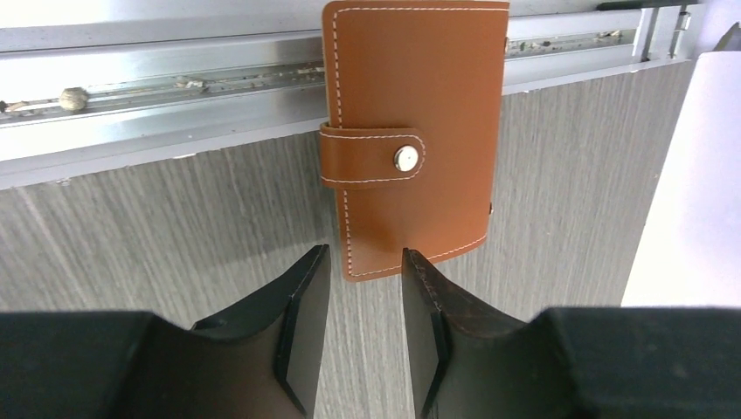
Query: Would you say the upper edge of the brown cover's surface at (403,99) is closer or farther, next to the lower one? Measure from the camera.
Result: closer
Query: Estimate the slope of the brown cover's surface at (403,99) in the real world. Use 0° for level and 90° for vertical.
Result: 2°
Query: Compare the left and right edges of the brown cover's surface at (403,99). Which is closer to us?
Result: left
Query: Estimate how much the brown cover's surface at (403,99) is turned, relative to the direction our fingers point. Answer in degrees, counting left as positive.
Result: -27
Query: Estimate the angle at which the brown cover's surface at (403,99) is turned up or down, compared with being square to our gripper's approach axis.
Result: up by 26°
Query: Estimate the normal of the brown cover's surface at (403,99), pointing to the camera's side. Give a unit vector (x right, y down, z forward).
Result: (0.43, 0.36, -0.83)
